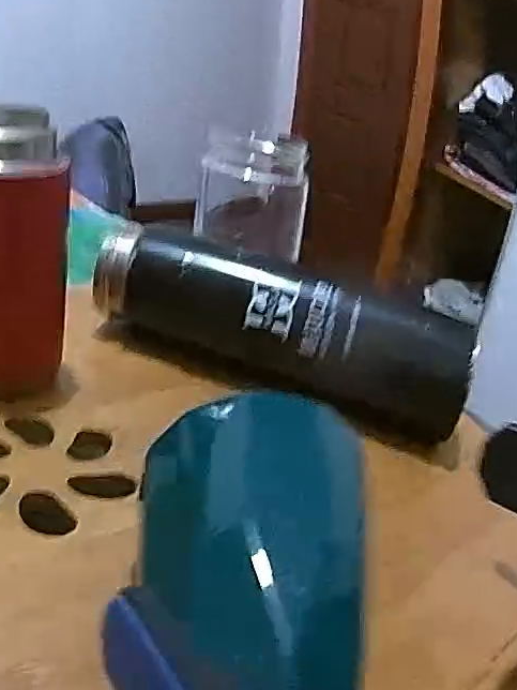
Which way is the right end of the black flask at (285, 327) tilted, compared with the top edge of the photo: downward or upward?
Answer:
Downward
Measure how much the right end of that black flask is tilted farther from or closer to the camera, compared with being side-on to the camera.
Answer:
Closer to the camera by 4 deg
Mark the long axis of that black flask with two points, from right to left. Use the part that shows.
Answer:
(465, 400) and (97, 266)
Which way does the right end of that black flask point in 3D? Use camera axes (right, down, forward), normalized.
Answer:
x=0.95, y=0.31, z=-0.09
